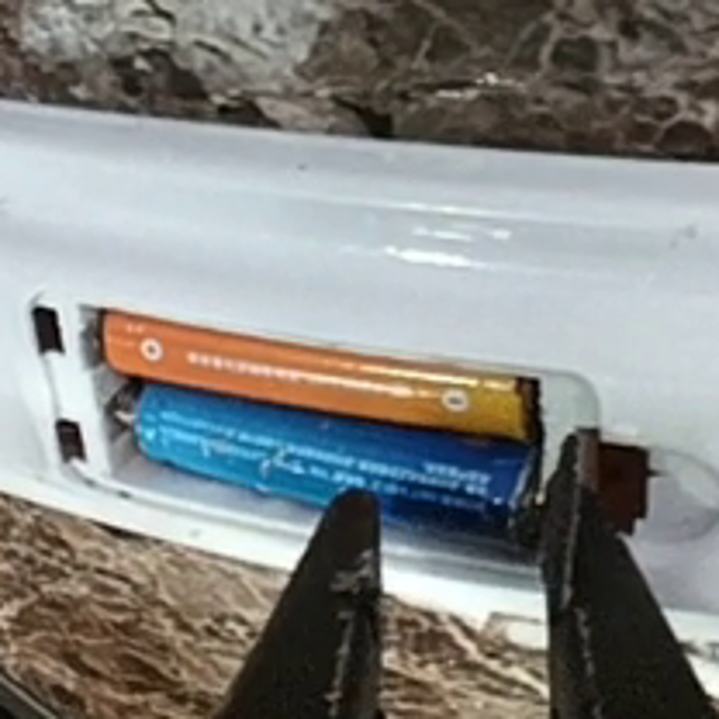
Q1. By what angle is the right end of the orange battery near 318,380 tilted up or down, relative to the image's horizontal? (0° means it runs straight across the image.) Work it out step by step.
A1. Ends: right 537,414; left 101,335
Result: down by 10 degrees

